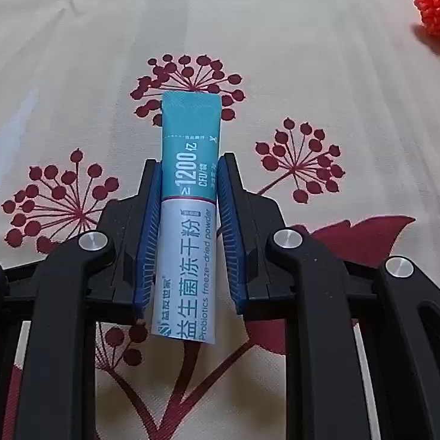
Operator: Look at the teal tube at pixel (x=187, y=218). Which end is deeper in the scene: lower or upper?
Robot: Upper.
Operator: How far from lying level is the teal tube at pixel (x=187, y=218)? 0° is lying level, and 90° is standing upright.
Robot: 3°.
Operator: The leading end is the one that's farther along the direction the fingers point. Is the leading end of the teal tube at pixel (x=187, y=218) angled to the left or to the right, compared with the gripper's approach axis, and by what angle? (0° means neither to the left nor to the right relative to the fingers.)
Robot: Right by 2°.
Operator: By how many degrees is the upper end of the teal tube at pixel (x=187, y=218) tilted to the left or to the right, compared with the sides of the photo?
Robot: Right by 2°.
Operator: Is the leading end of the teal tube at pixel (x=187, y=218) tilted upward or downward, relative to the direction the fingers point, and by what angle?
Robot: Up by 34°.
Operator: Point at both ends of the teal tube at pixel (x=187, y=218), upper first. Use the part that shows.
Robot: (x=191, y=92) and (x=182, y=342)
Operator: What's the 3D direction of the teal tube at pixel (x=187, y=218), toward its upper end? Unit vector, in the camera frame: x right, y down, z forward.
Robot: x=-0.01, y=-0.95, z=0.32
